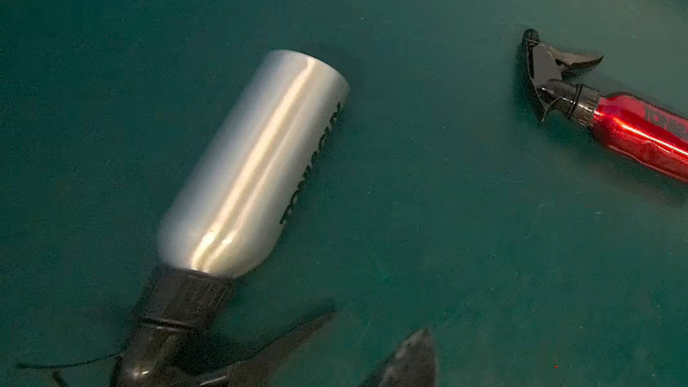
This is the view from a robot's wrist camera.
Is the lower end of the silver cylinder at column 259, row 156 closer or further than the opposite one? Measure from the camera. Closer.
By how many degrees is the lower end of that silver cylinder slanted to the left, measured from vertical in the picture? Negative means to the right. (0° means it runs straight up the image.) 25
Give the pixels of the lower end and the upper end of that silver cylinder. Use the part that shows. column 203, row 274 and column 308, row 55
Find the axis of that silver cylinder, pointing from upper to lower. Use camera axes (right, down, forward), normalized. (-0.29, 0.94, -0.19)
